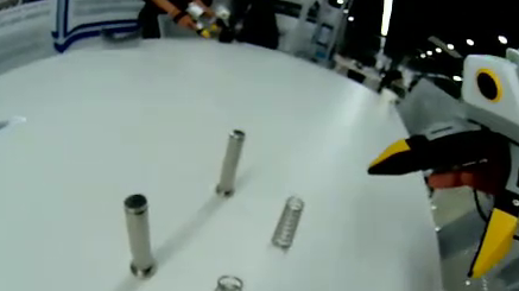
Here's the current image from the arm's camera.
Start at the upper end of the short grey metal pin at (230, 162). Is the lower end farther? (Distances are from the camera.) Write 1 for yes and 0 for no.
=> 1
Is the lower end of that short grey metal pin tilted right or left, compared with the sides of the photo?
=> Left.
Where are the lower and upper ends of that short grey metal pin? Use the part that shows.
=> (223, 195) and (238, 129)
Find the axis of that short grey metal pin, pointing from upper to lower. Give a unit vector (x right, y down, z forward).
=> [-0.25, 0.85, 0.46]
